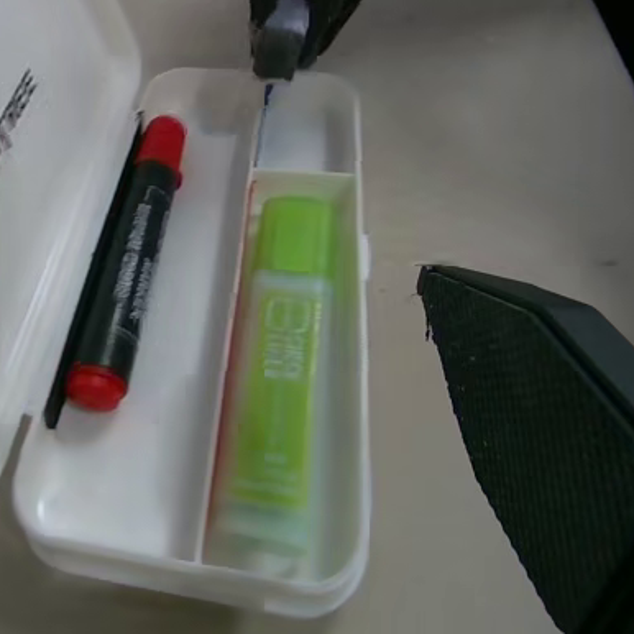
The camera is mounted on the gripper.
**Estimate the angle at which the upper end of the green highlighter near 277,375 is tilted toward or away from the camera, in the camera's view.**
29 degrees away from the camera

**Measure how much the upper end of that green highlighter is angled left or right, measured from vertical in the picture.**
8 degrees right

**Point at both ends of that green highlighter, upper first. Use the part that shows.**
301,196 and 250,568

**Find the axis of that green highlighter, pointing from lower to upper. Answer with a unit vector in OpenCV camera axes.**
x=0.09, y=-0.84, z=0.54

